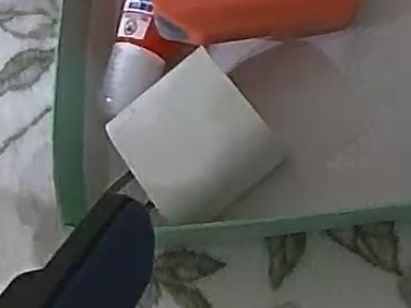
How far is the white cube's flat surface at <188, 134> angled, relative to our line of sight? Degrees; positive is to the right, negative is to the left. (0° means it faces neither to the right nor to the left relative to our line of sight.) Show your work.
Normal (right, down, forward): [-0.32, -0.25, -0.91]
Result: -21
